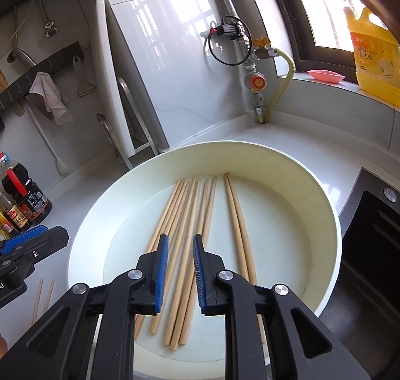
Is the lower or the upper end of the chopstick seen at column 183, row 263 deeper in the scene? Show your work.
Ends: upper column 199, row 178; lower column 166, row 345
Axis, lower to upper (right, down, forward): (0.11, -0.66, 0.74)
Result: the upper end
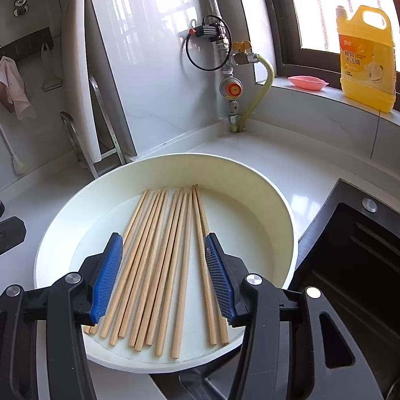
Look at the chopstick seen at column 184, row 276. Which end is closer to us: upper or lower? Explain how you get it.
Ends: lower column 174, row 358; upper column 190, row 192
Axis, upper to lower (right, down, forward): (0.00, 0.65, -0.76)
Result: the lower end
